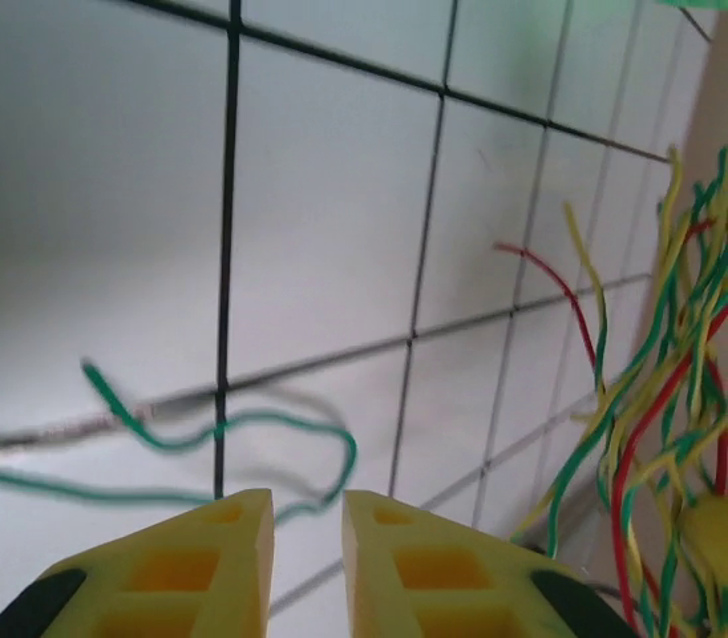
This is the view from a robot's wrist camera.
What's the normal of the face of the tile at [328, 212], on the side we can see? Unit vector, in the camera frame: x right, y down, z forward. [0.76, 0.24, -0.60]
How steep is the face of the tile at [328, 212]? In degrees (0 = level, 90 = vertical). 0°
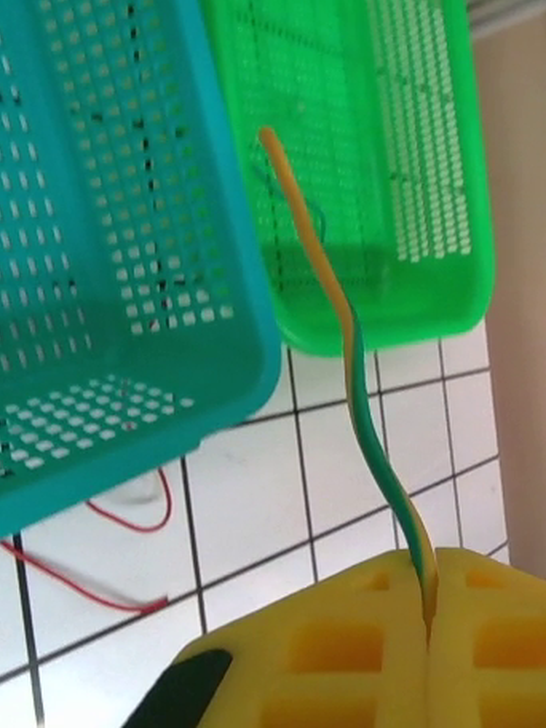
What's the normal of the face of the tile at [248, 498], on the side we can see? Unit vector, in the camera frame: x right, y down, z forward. [0.64, -0.05, -0.76]
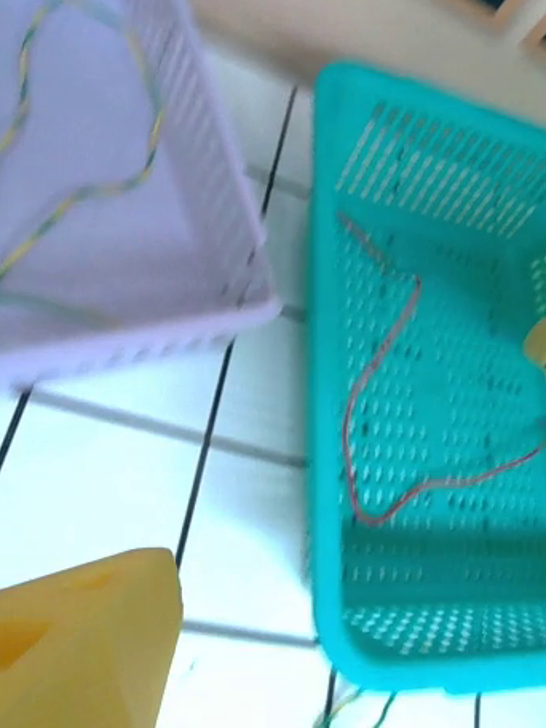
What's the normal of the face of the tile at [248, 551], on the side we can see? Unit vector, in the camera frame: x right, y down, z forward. [0.31, -0.33, -0.89]
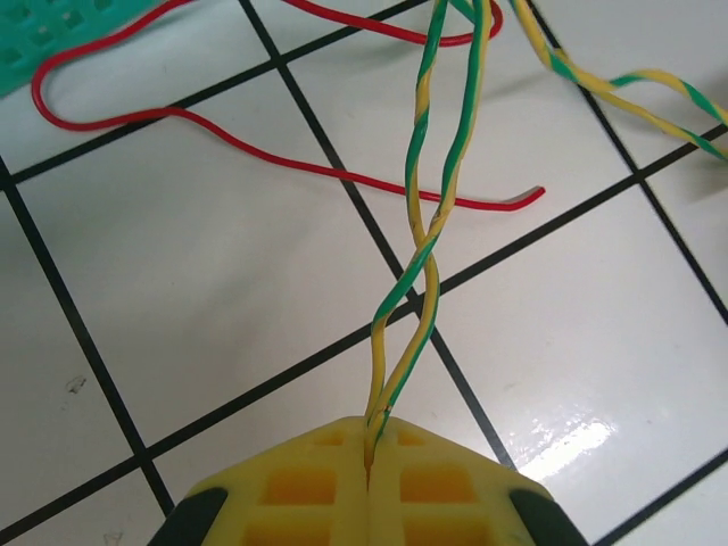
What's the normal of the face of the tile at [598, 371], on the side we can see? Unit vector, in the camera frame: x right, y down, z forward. [0.10, -0.15, -0.98]
